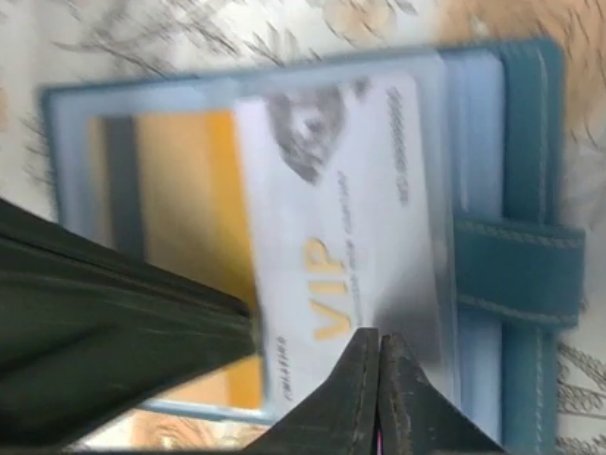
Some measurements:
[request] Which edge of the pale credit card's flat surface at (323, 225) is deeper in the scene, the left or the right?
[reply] left
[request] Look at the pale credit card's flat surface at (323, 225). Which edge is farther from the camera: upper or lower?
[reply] lower
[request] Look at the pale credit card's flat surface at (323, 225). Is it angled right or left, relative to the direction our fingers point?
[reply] left
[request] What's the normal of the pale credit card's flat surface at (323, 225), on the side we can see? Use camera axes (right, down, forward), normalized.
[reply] (-0.57, 0.16, -0.80)
